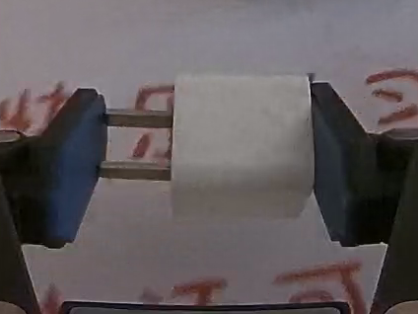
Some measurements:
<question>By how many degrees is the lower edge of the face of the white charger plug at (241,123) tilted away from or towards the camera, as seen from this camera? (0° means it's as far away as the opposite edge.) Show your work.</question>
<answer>Normal (right, down, forward): [-0.03, -0.35, -0.94]
Result: 23 deg towards</answer>
